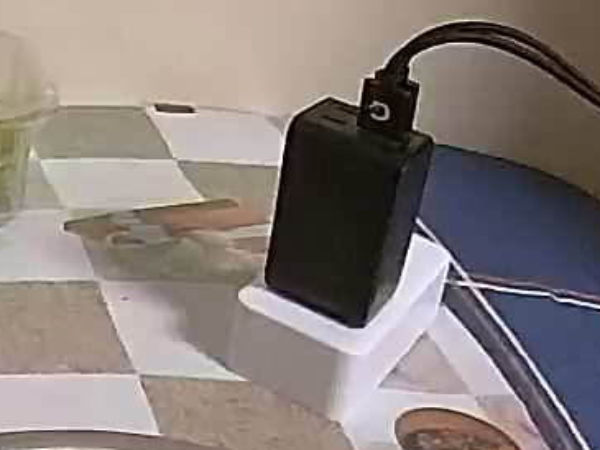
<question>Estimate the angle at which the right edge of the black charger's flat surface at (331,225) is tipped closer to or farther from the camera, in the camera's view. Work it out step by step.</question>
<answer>Normal (right, down, forward): [-0.34, 0.35, -0.87]
Result: 20 degrees closer.</answer>
